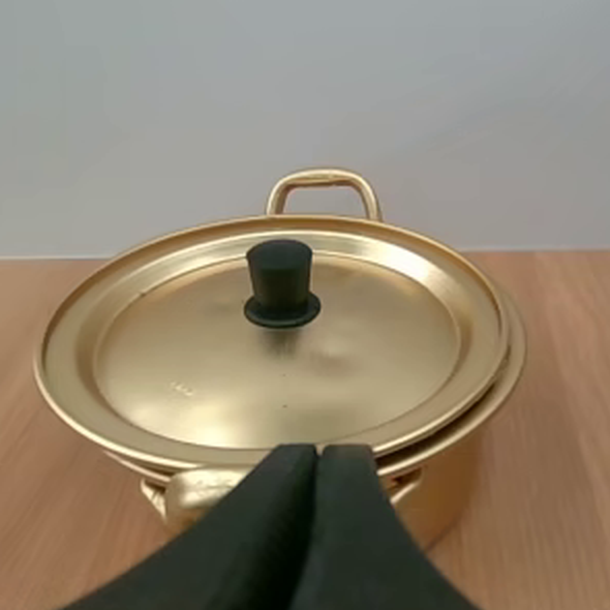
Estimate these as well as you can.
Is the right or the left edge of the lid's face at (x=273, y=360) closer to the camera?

the right edge

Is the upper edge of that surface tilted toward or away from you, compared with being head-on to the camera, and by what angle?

57° away from me

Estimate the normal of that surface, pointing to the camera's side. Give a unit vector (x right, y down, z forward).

[-0.07, -0.87, -0.49]

